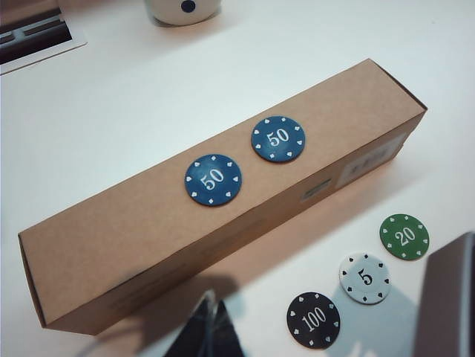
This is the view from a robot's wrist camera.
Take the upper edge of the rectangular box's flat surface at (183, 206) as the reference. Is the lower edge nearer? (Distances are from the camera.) yes
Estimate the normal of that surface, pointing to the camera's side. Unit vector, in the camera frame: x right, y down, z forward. x=-0.03, y=-0.44, z=-0.90
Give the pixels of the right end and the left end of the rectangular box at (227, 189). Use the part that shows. (413, 85) and (28, 301)
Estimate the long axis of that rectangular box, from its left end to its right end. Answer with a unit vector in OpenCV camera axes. x=0.86, y=-0.48, z=0.21
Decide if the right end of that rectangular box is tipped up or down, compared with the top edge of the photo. up
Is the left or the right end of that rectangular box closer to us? left
